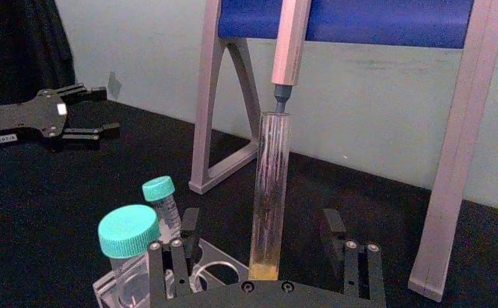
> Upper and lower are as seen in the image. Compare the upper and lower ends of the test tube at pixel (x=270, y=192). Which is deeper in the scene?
The lower end.
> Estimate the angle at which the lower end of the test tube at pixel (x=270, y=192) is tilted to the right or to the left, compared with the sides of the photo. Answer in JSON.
{"direction": "left", "degrees": 6}
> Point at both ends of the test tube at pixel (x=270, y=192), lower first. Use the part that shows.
(x=261, y=280) and (x=278, y=112)
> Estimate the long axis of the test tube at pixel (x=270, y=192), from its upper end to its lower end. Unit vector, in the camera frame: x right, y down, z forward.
(-0.08, 0.96, 0.28)
